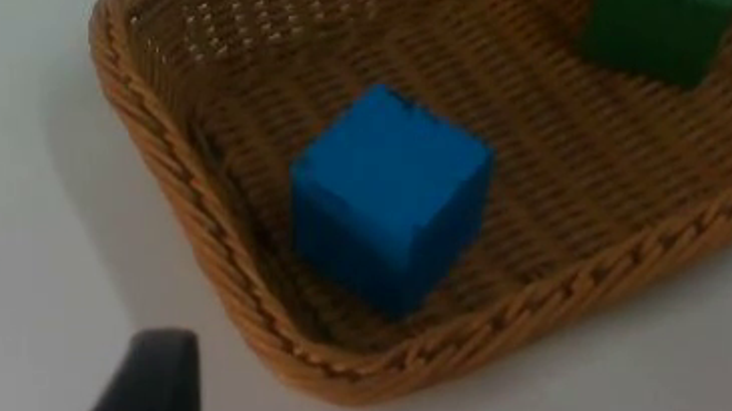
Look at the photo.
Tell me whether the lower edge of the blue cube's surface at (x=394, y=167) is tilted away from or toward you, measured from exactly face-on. Toward.
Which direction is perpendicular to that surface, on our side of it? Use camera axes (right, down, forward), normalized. (0.05, -0.57, -0.82)
